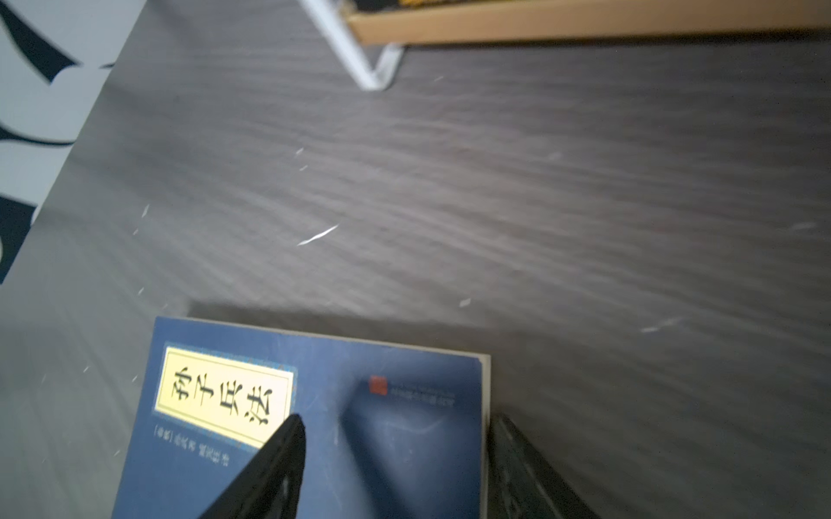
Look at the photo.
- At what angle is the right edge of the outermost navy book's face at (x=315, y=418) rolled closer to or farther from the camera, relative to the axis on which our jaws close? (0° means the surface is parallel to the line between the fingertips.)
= Closer to the camera by 25°.
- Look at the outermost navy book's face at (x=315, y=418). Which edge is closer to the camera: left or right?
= The right edge.
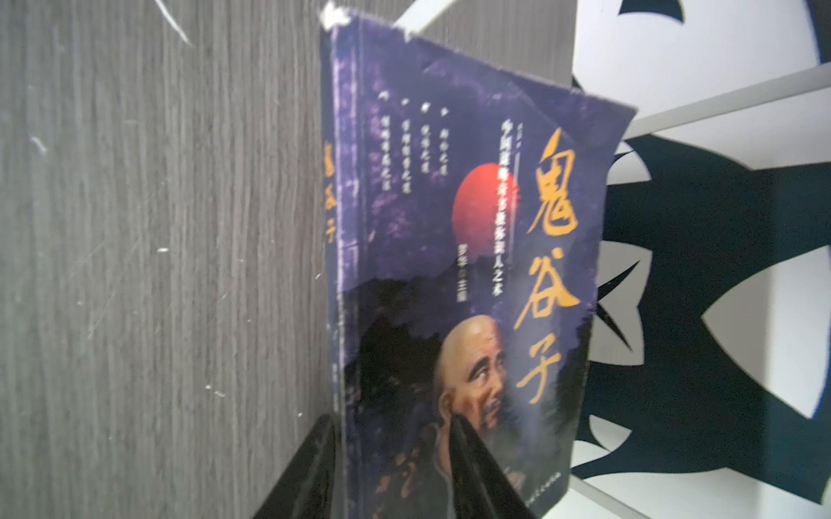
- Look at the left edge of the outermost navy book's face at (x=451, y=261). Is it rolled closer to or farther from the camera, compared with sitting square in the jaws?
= Closer to the camera.
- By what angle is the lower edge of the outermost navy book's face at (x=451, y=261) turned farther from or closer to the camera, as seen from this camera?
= Farther from the camera by 9°.
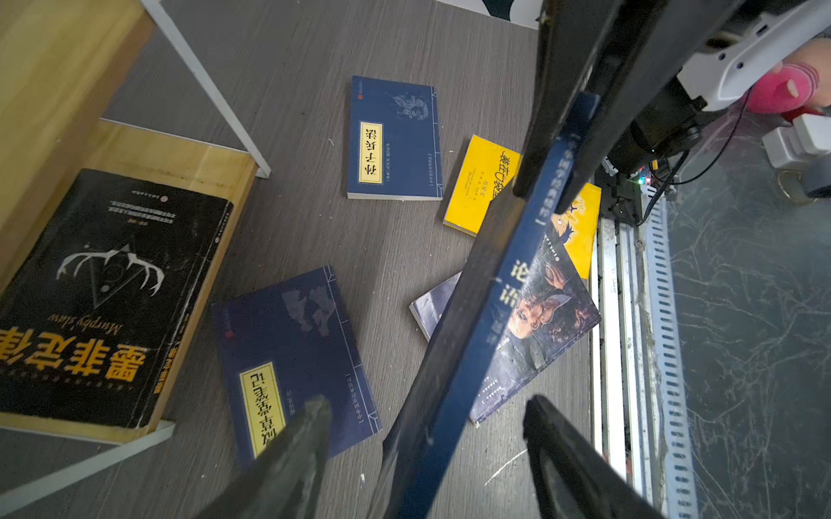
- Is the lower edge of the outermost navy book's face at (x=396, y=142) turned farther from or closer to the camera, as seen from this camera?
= Closer to the camera.
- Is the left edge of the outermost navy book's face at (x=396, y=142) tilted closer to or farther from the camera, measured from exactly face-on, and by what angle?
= Closer to the camera by 6°.
